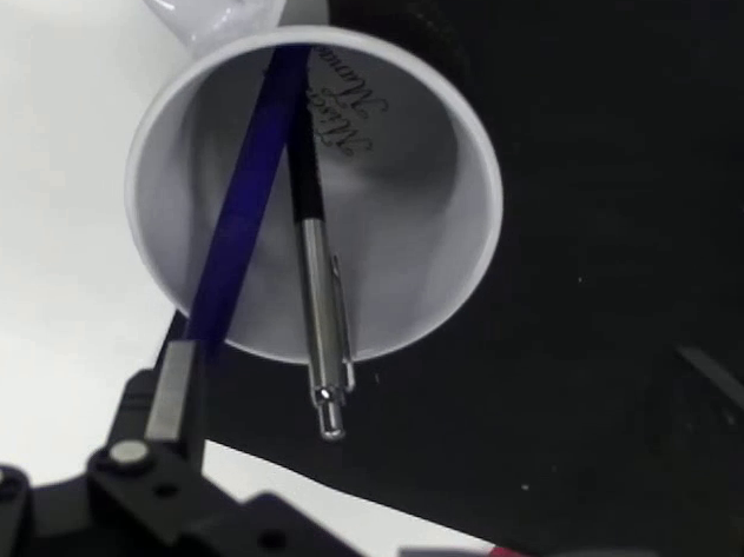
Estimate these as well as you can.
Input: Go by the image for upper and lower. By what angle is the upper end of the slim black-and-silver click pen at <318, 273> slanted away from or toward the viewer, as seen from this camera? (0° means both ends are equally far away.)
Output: away by 26°
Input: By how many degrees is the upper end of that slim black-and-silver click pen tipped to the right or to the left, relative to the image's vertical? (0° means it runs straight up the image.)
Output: left by 8°
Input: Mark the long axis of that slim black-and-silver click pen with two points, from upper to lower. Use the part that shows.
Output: <295, 106> and <341, 440>
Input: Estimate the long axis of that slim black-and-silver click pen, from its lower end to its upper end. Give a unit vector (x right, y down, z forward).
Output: [-0.15, -0.90, 0.40]
